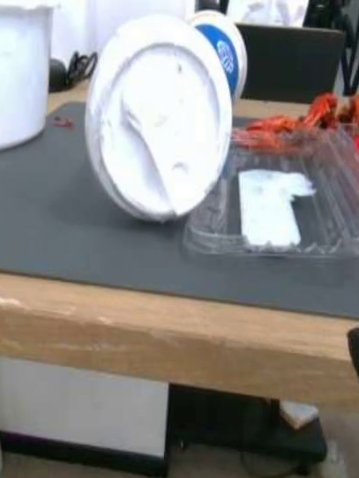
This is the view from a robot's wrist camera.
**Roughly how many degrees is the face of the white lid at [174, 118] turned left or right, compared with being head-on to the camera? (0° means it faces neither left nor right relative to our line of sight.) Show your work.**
Normal (right, down, forward): [0.17, 0.23, -0.96]
Result: right by 9°

